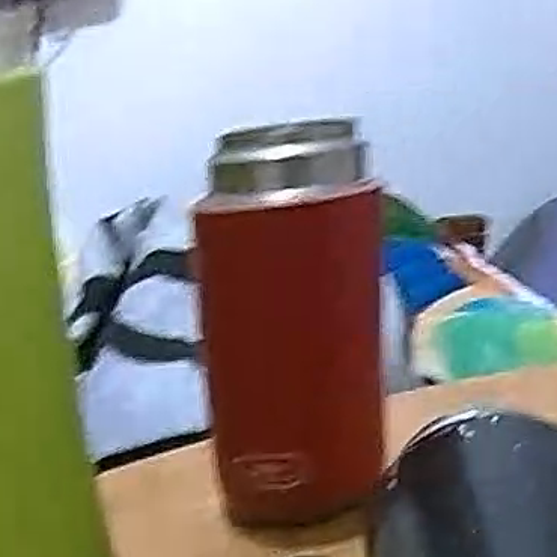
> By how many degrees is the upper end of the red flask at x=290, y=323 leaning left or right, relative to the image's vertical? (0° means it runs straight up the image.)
1° left.
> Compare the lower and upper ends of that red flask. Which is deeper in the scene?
The lower end.
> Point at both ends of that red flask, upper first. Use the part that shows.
x=292, y=121 and x=302, y=527
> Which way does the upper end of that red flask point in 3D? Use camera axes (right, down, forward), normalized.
x=-0.07, y=-0.98, z=-0.16
